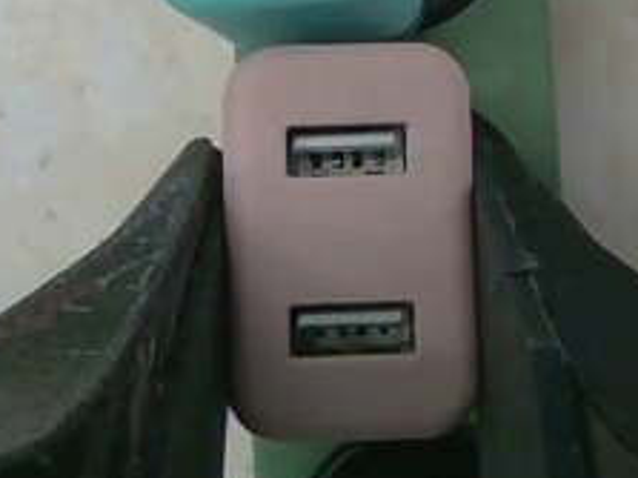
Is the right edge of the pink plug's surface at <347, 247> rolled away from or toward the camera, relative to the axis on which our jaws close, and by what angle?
0 deg

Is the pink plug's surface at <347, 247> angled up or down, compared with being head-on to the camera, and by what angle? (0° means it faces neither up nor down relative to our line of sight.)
3 deg down

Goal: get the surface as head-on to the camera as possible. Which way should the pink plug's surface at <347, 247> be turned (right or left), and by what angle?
turn it 1 deg right

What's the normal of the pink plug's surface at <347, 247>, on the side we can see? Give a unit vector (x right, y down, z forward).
x=-0.05, y=0.05, z=-1.00

